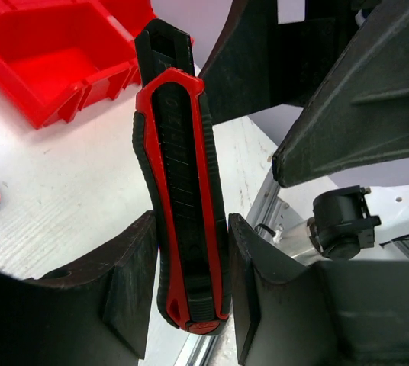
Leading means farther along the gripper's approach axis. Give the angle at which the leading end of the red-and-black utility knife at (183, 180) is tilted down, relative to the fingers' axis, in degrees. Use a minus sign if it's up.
-57
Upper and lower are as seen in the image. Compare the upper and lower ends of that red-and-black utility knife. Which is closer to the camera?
the upper end
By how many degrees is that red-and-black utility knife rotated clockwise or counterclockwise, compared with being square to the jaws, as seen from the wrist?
counterclockwise by 8°
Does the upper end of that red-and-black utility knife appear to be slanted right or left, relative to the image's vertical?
left
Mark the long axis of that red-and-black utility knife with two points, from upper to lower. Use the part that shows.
(159, 18) and (206, 335)
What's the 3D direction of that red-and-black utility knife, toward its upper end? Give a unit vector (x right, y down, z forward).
x=-0.12, y=-0.95, z=-0.28
